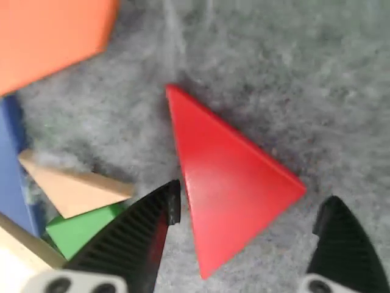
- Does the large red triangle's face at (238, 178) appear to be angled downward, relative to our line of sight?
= Yes.
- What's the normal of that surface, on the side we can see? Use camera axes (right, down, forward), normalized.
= x=-0.08, y=0.35, z=-0.93
